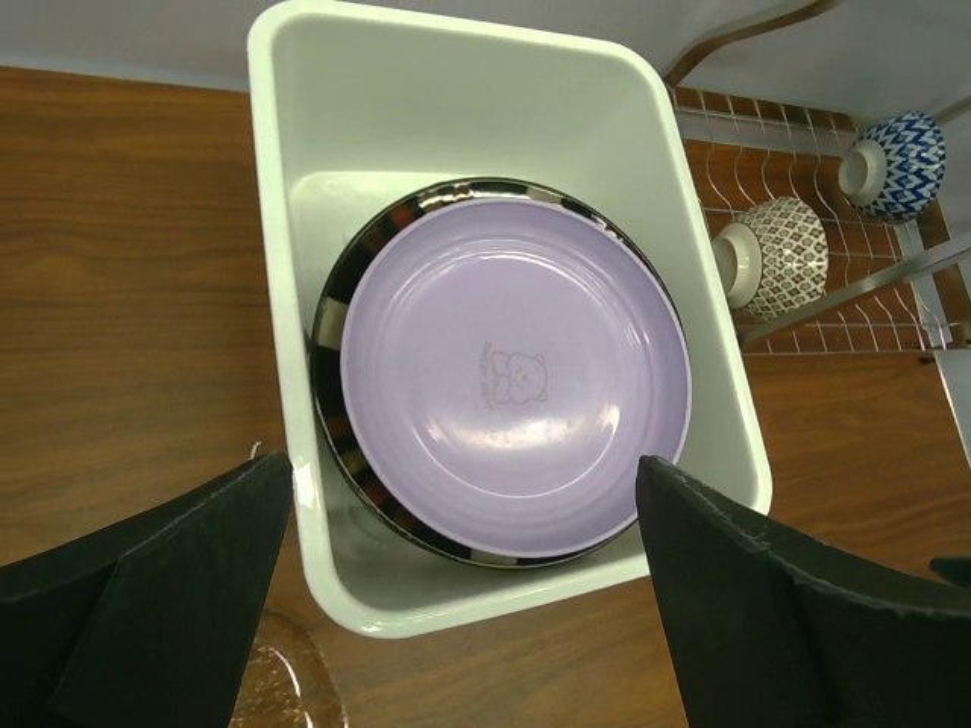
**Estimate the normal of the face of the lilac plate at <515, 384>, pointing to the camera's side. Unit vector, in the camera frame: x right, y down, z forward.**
x=0.25, y=-0.22, z=-0.94

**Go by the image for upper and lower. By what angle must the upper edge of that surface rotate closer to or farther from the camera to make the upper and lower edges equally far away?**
Turn it closer to the camera by 11°.

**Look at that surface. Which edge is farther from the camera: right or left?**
Right.

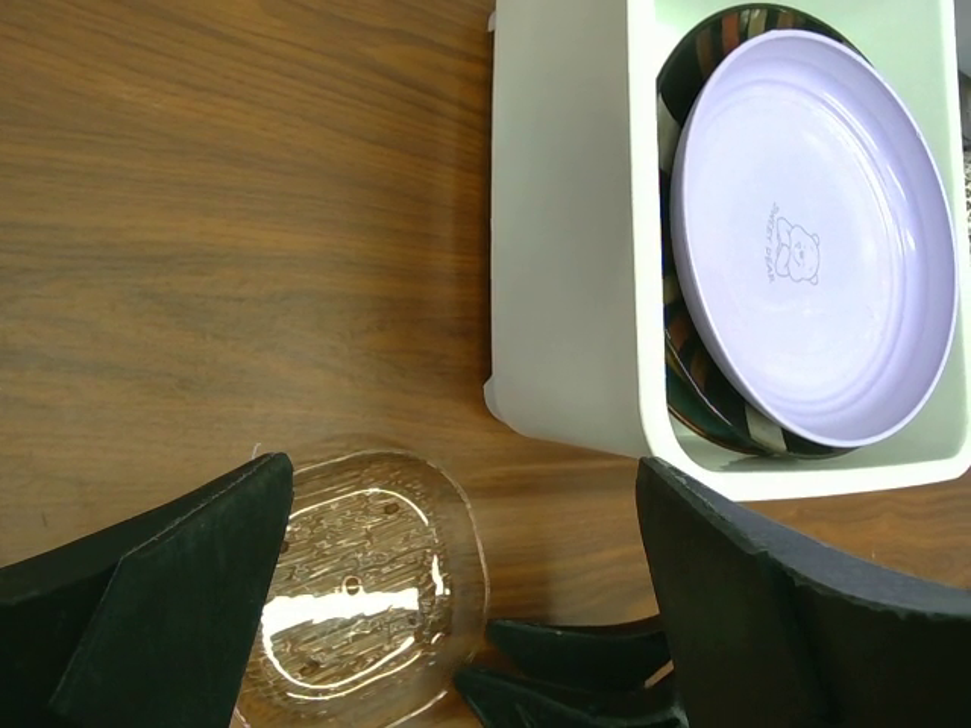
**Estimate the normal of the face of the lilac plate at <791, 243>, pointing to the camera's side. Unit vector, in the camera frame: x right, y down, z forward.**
x=0.40, y=-0.06, z=-0.92

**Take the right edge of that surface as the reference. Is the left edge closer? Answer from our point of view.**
Yes.

